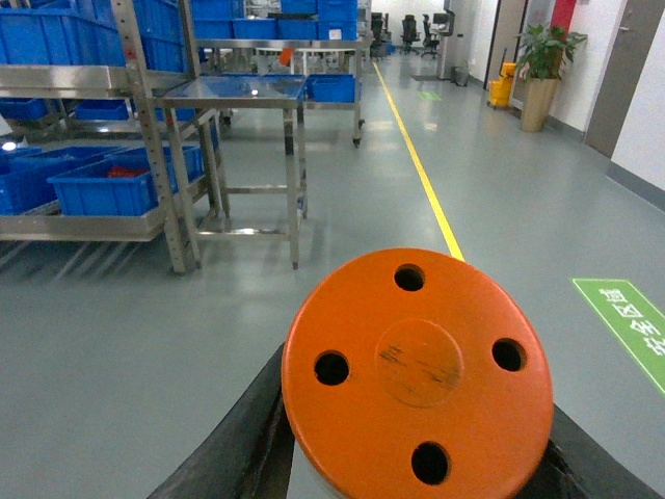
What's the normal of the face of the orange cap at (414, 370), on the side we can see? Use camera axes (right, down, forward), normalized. x=-0.04, y=-0.33, z=-0.94
